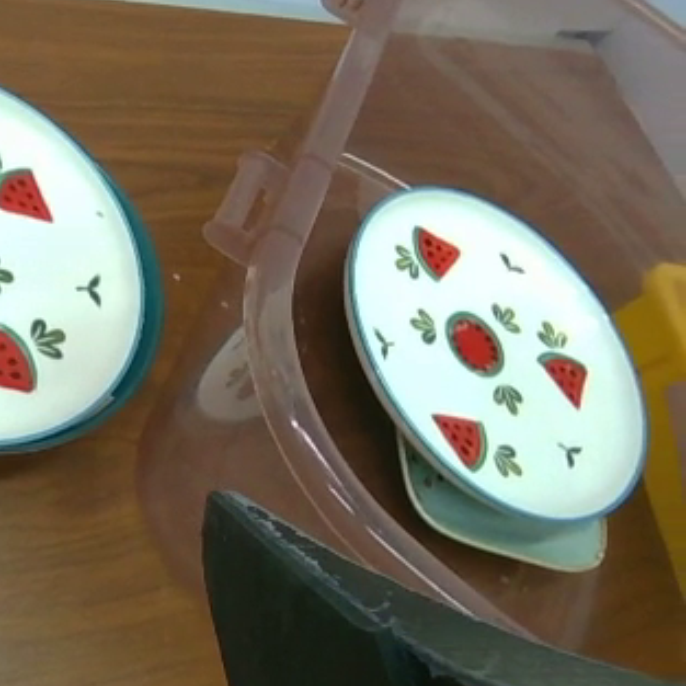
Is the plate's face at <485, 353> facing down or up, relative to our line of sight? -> Up.
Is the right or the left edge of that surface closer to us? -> Left.
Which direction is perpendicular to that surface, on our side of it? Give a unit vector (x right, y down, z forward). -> [0.62, -0.42, -0.66]
